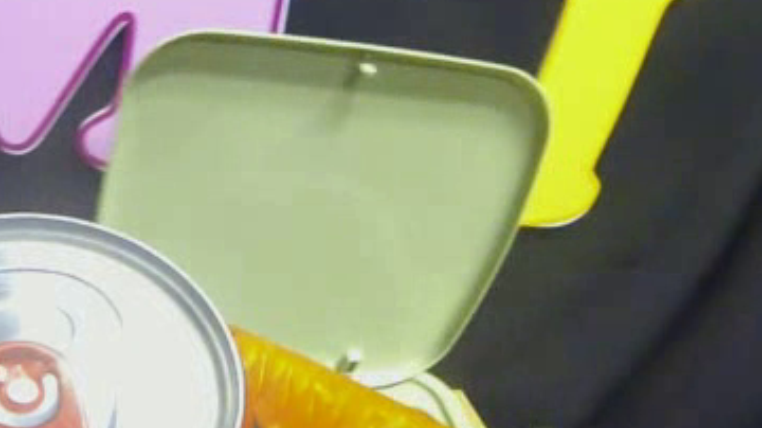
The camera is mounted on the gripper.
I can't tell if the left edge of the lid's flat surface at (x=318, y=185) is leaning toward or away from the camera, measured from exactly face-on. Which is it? Toward the camera.
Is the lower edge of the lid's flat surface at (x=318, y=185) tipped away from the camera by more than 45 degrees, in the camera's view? Nope.
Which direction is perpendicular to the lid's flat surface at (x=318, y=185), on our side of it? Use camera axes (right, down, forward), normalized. (0.25, 0.46, -0.85)
